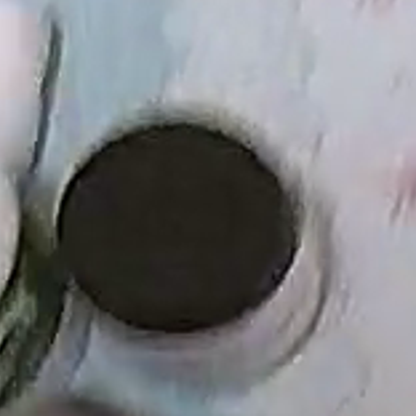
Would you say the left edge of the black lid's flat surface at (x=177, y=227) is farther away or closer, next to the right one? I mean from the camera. Farther away
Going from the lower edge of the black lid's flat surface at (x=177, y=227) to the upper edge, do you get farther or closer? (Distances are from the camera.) Farther
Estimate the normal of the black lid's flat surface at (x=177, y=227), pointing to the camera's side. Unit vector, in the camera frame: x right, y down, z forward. (-0.14, -0.36, -0.92)
